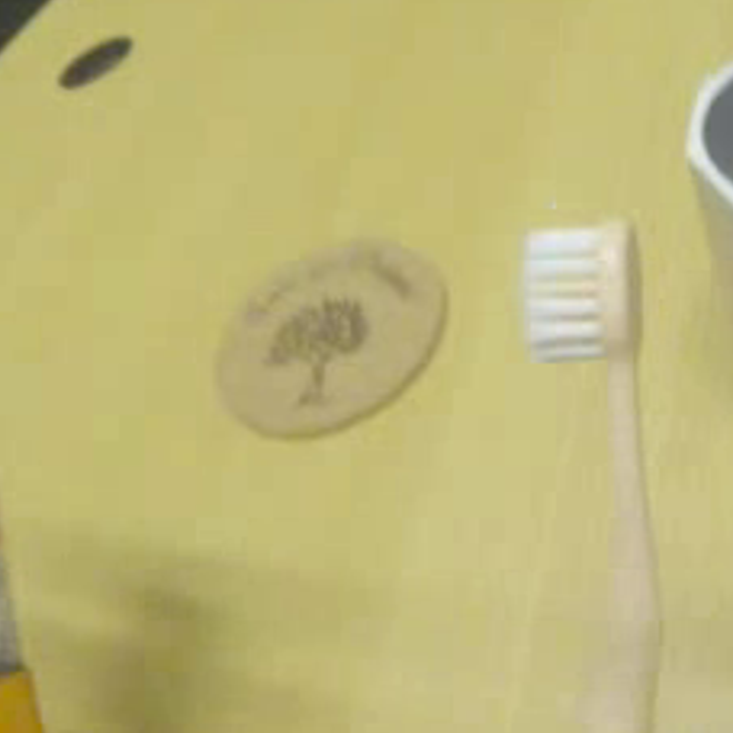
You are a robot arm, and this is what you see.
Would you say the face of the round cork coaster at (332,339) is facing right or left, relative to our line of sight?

left

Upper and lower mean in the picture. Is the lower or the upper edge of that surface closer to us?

the lower edge

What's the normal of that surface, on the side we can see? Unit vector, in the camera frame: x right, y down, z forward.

(-0.39, -0.59, -0.71)

